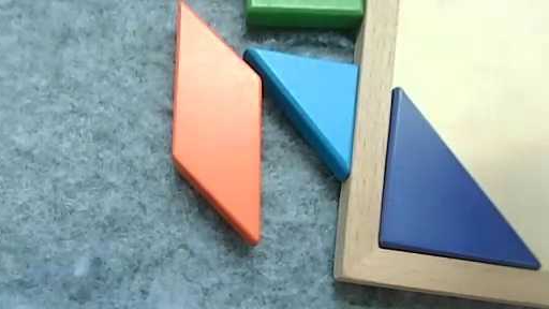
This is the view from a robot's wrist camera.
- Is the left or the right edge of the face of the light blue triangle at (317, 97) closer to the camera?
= Left
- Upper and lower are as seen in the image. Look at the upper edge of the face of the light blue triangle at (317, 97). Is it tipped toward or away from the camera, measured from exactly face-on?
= Away
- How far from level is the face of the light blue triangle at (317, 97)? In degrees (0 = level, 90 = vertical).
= 2°
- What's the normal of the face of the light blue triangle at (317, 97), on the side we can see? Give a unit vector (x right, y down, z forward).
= [0.18, -0.36, -0.92]
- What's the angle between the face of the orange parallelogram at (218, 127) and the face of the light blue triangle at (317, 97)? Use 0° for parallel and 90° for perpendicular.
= 1°
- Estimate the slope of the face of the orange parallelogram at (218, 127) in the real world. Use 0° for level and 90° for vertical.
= 1°
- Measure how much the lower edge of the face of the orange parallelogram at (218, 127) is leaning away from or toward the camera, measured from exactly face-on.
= Toward by 24°
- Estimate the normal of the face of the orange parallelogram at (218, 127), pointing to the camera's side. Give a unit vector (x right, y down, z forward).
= [0.15, -0.35, -0.92]
